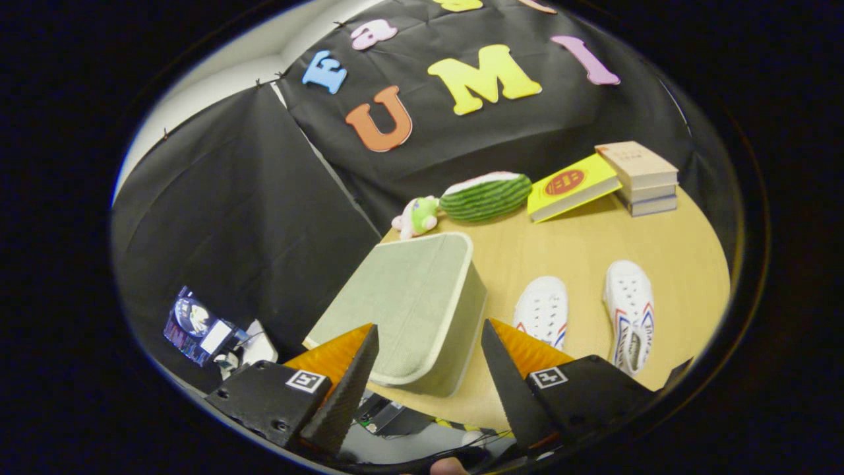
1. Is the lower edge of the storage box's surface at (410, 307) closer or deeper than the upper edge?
closer
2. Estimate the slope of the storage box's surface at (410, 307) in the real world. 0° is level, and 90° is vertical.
5 degrees
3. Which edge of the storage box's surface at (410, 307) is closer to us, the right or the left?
right
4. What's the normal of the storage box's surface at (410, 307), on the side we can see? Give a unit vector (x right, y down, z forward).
x=-0.45, y=-0.73, z=-0.52
